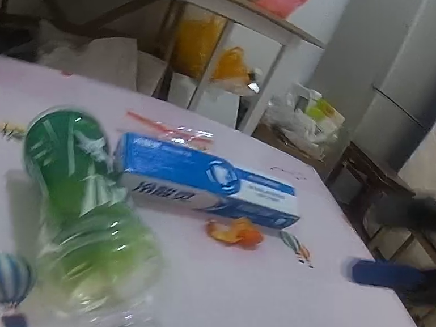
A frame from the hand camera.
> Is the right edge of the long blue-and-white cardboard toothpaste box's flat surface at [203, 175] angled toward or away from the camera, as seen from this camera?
Away from the camera.
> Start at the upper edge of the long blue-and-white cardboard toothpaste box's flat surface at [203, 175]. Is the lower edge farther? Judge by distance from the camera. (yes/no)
No.
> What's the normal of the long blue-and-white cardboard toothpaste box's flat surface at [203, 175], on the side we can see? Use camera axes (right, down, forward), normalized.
(0.52, -0.55, -0.65)
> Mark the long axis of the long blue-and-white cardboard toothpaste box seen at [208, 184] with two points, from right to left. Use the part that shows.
[300, 213] and [114, 159]
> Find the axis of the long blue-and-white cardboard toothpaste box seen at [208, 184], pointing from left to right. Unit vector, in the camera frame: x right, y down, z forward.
(0.84, 0.27, 0.46)
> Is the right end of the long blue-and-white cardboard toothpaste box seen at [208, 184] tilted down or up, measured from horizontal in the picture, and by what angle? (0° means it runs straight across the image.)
Down by 16°.
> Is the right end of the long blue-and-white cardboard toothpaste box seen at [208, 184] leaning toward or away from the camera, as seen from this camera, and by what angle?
Away from the camera by 29°.
